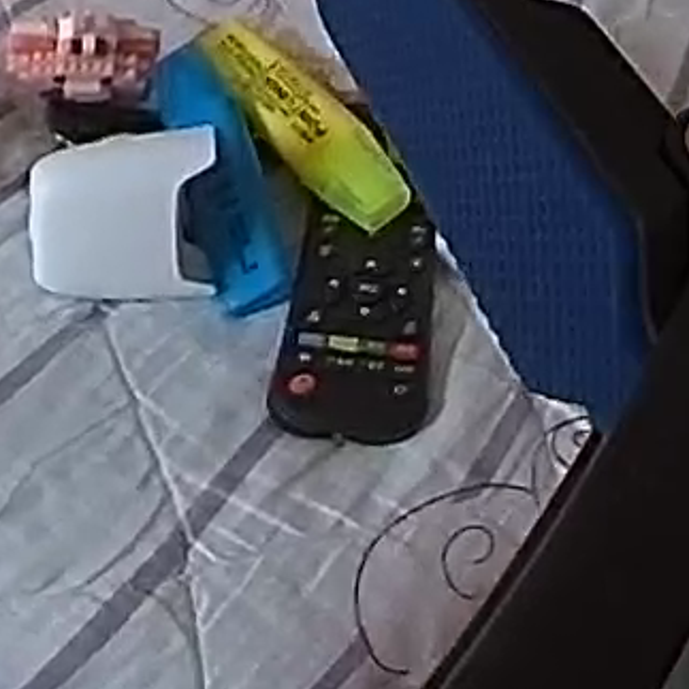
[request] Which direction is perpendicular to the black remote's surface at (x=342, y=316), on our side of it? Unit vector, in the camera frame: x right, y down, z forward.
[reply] x=0.20, y=-0.62, z=-0.76
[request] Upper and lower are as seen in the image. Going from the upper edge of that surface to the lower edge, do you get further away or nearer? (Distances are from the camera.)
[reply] nearer
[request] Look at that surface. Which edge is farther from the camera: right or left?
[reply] right
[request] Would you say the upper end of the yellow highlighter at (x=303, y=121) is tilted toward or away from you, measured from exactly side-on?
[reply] away
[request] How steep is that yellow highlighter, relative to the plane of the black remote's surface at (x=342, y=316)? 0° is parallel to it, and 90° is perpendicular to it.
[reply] 0 deg
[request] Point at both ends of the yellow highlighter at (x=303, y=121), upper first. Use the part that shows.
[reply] (x=213, y=21) and (x=392, y=220)
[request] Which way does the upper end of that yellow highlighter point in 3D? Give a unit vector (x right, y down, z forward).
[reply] x=-0.55, y=-0.71, z=0.45
